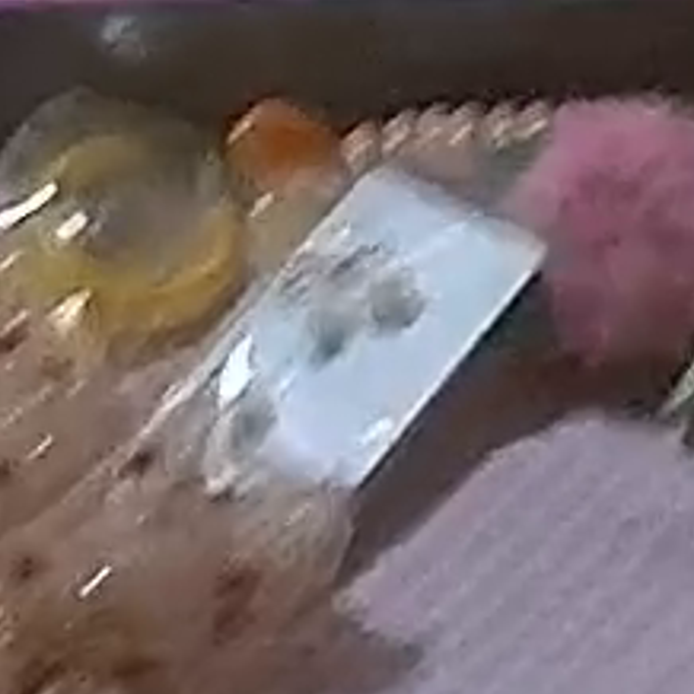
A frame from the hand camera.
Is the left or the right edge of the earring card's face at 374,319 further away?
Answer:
left
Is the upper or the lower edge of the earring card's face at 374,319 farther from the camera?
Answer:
upper
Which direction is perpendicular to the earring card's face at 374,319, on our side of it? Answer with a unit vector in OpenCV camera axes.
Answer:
[-0.41, -0.52, -0.75]
